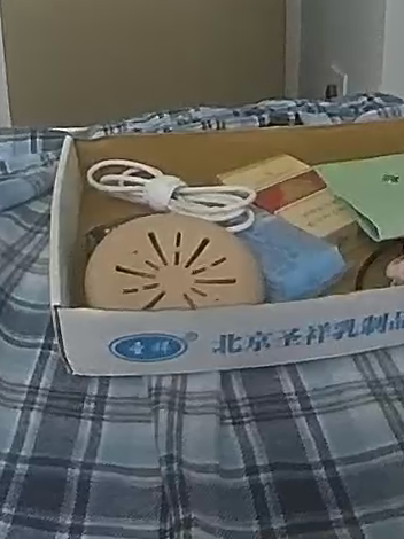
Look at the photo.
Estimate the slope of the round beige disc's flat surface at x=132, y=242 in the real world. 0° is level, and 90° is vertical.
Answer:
23°
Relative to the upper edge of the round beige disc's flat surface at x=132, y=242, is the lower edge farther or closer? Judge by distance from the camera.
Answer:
Closer
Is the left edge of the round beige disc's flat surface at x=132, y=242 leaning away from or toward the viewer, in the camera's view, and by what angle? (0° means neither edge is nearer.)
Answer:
Toward by 2°
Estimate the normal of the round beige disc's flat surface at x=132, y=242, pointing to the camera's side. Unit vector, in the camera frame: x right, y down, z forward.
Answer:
x=0.09, y=-0.55, z=-0.83
